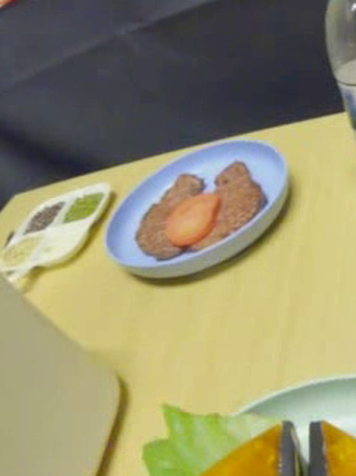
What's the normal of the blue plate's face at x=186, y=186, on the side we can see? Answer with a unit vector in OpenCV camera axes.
x=-0.47, y=-0.70, z=-0.55
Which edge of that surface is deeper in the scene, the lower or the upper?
The upper edge
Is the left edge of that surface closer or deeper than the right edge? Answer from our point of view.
Deeper
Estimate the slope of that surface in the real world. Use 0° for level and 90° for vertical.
3 degrees
